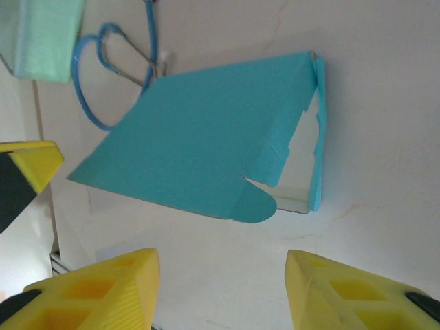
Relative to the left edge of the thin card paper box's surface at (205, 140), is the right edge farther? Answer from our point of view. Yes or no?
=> no
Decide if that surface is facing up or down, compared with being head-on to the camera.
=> up
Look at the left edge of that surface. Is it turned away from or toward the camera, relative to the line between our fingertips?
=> away
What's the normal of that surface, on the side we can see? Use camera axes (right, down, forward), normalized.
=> [-0.41, -0.65, -0.64]
